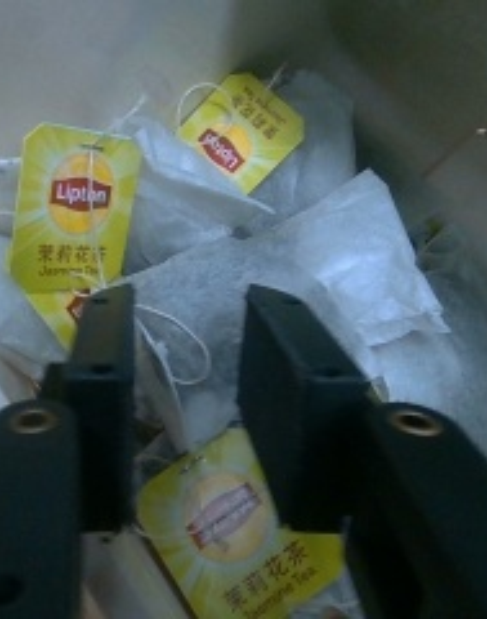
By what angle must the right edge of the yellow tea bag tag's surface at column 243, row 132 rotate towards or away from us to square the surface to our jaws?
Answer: Turn it away from us by 16°
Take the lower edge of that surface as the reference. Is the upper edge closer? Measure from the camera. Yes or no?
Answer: No
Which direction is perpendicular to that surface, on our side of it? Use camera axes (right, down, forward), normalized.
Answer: [-0.08, -0.17, -0.98]
